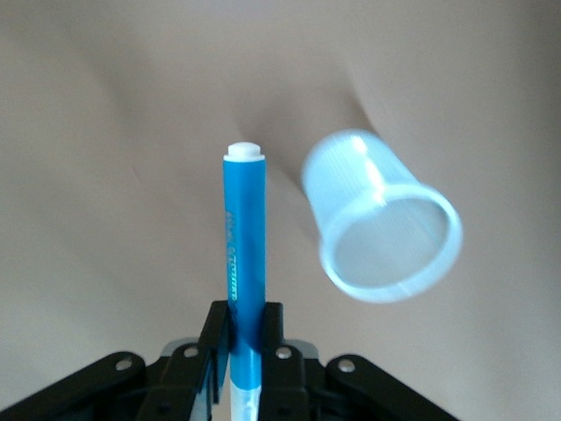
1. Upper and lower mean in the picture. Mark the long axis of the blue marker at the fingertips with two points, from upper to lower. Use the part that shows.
(242, 142) and (248, 420)
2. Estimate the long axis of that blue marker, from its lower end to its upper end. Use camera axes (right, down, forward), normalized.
(0.00, -0.96, -0.29)
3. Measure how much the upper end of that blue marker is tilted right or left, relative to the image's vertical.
1° left.
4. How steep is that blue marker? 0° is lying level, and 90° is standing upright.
17°.
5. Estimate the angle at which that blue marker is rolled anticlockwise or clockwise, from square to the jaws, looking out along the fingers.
0°.
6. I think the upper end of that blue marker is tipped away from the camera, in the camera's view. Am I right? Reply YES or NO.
NO
